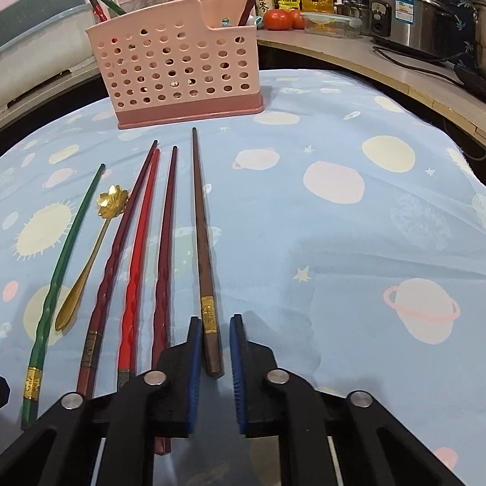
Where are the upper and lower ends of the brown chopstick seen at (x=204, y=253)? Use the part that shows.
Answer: (x=194, y=127) and (x=215, y=378)
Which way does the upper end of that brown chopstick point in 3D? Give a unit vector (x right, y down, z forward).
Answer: (-0.16, -0.75, 0.65)
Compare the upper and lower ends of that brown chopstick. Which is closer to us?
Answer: lower
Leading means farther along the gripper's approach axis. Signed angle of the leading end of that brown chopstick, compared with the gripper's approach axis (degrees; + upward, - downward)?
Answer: 37
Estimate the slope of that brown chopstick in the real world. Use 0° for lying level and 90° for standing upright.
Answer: 1°
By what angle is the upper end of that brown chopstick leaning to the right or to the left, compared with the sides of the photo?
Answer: left by 5°
